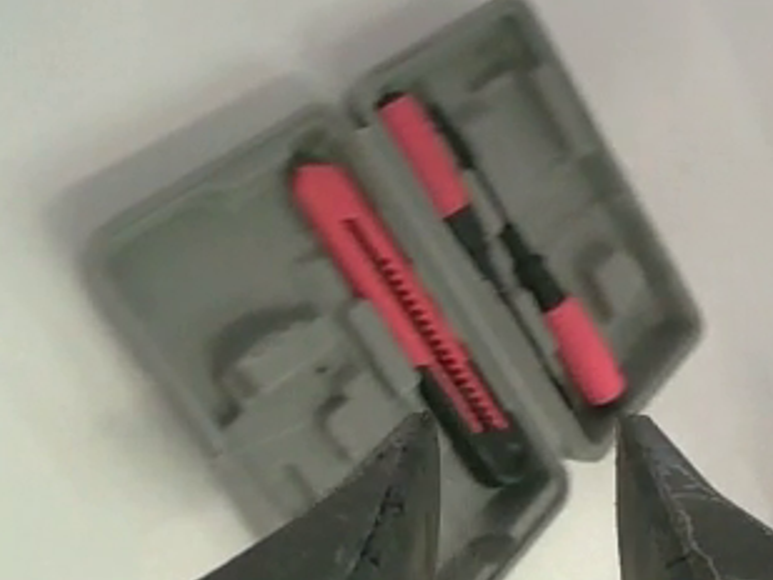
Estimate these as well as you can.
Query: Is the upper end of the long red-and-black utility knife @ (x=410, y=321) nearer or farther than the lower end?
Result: Nearer
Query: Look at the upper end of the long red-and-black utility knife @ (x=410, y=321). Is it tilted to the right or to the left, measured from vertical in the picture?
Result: Left
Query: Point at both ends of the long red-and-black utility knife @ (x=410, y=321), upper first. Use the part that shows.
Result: (x=303, y=156) and (x=515, y=482)
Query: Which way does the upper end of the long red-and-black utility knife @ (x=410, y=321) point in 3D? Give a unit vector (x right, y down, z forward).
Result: x=-0.54, y=-0.83, z=-0.14
